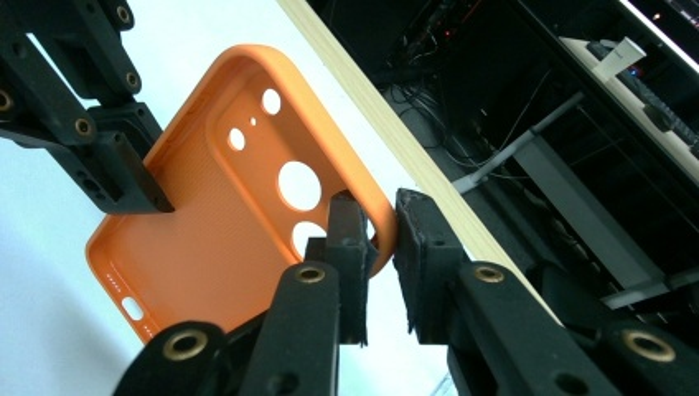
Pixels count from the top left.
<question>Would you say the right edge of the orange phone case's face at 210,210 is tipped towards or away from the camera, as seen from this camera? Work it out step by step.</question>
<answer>Normal (right, down, forward): x=-0.34, y=0.32, z=-0.89
Result: towards</answer>
